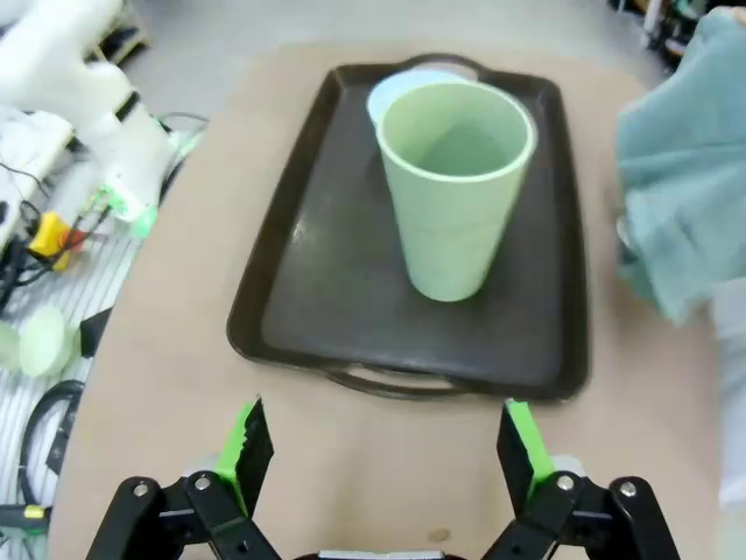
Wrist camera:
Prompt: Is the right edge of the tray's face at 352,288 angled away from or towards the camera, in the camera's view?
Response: towards the camera

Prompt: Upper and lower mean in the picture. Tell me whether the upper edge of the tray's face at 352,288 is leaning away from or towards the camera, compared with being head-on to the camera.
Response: away from the camera

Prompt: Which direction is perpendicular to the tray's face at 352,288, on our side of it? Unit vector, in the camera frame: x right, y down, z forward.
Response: [-0.13, -0.47, -0.87]

